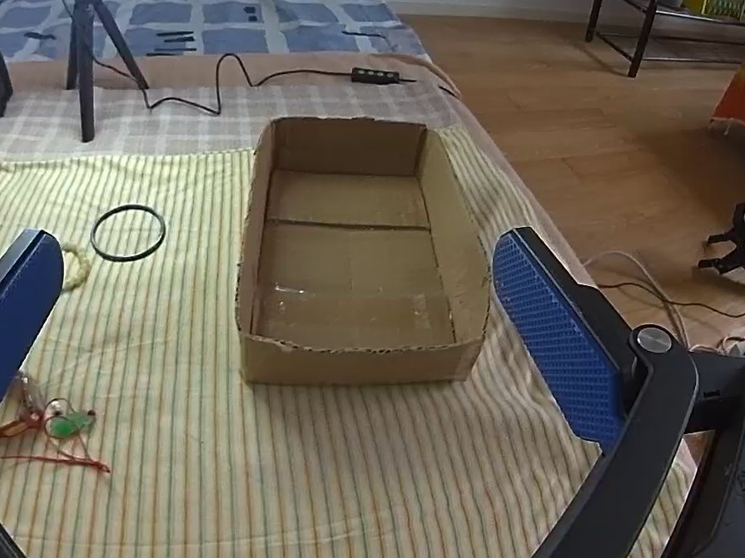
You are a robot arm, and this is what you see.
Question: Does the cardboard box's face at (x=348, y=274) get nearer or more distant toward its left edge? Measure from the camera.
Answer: Nearer.

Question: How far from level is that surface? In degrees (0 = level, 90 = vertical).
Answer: 1 deg.

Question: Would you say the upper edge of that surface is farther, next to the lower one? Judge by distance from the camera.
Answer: Yes.

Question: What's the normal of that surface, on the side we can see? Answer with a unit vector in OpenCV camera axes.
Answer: (0.14, -0.64, -0.76)

